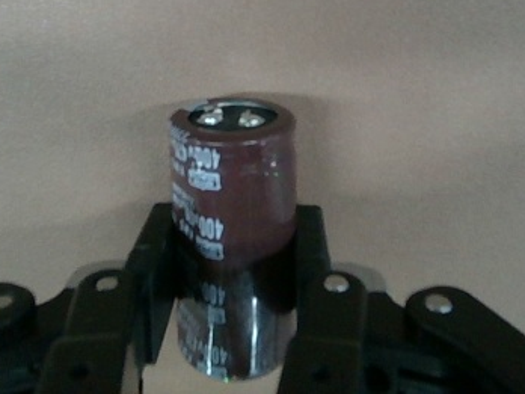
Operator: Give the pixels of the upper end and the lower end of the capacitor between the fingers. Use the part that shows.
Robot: (229, 98) and (241, 379)
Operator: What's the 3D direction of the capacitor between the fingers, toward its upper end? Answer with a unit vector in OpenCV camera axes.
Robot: x=-0.03, y=-0.93, z=-0.38
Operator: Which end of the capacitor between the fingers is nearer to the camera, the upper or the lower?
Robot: the upper end
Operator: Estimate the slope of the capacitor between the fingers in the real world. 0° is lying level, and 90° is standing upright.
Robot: 2 degrees
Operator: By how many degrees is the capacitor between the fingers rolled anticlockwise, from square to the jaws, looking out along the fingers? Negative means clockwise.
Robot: 1
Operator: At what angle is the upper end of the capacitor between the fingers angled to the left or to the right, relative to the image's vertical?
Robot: to the left by 2 degrees
